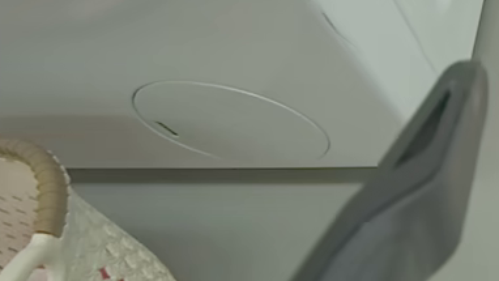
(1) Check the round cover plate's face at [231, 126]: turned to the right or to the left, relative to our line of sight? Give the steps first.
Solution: Normal (right, down, forward): [-0.27, 0.88, -0.39]
Result: left
